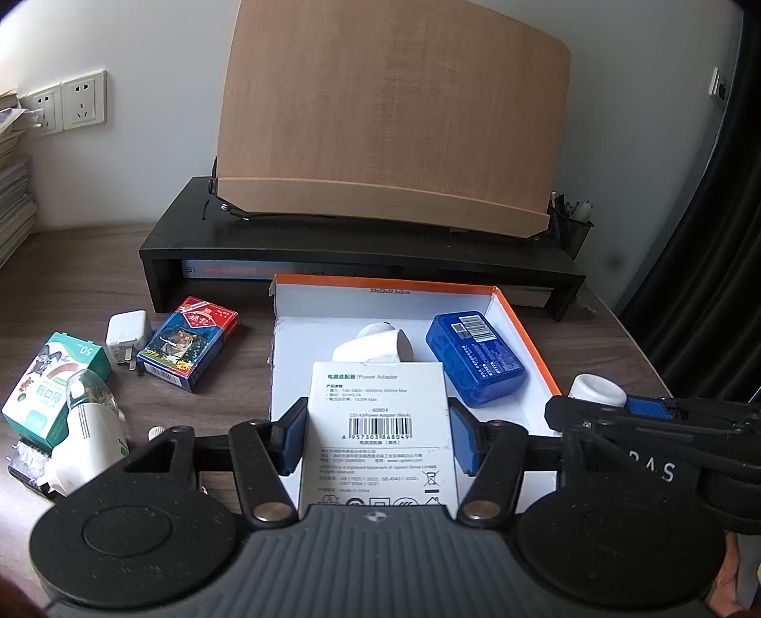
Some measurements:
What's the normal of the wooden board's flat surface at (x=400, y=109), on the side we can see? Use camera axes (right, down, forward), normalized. (0.20, 0.42, -0.88)
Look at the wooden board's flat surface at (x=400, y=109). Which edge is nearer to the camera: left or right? The left edge
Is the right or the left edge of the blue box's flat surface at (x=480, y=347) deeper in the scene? The right edge
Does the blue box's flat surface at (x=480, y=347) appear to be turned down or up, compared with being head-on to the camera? Up
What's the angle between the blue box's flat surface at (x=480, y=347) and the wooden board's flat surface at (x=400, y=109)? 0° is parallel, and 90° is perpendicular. 75 deg
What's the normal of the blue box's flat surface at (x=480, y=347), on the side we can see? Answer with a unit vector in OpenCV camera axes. (0.16, -0.76, -0.63)
